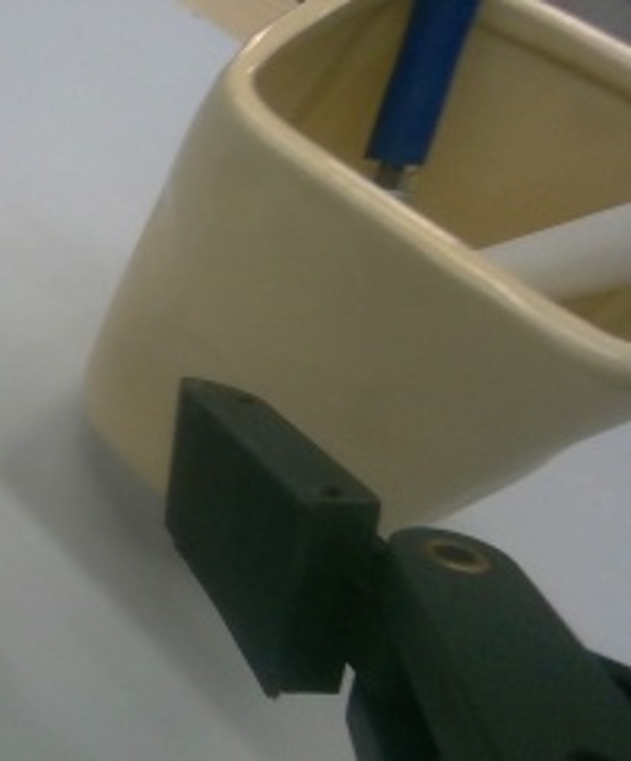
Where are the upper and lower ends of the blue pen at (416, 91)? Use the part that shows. (445, 1) and (391, 172)
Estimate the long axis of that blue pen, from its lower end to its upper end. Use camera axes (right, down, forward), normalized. [0.25, -0.92, -0.31]
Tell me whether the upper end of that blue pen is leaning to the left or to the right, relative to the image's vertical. to the right
